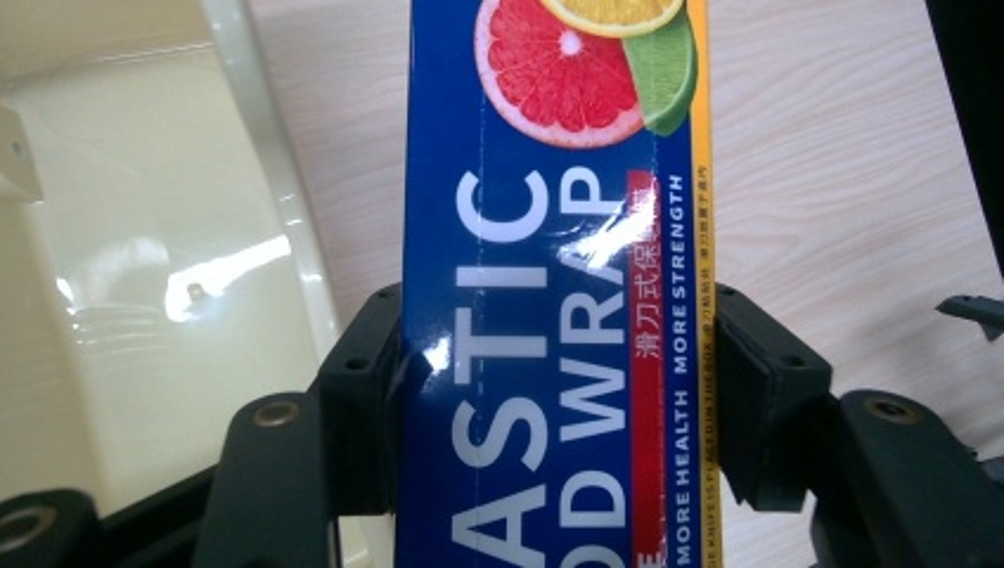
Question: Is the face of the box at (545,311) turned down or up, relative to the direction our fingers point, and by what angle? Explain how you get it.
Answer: Normal (right, down, forward): [0.04, -0.12, -0.99]
Fingers: [0.00, -0.30, 0.95]
Result: up by 24 degrees

